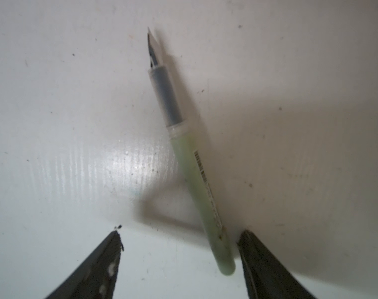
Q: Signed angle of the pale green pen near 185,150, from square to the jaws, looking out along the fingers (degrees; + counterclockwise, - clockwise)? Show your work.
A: Ends: upper 143,32; lower 230,275
Axis, lower to upper (right, down, forward): (-0.34, -0.92, -0.21)
Fingers: (-0.06, -0.47, 0.88)
Result: 21
